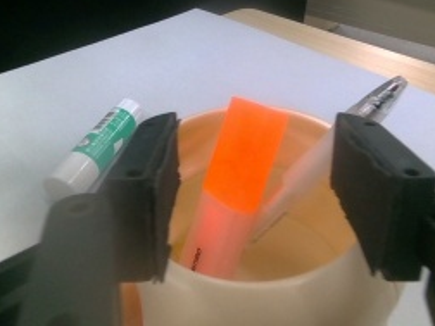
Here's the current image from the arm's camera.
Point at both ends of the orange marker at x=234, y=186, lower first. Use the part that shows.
x=203, y=274 and x=262, y=103
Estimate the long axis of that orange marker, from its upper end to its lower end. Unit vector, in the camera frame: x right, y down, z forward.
x=-0.31, y=0.93, z=0.20
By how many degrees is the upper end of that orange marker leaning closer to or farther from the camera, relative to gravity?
30° farther.
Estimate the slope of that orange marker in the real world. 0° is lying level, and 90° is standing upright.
54°.
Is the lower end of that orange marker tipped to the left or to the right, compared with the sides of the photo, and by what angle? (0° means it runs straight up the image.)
19° left.
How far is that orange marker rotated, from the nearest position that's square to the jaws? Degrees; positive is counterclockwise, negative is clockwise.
-18
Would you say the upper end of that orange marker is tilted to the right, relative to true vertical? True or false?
True.
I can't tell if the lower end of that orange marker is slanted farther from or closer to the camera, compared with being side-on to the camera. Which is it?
Farther.
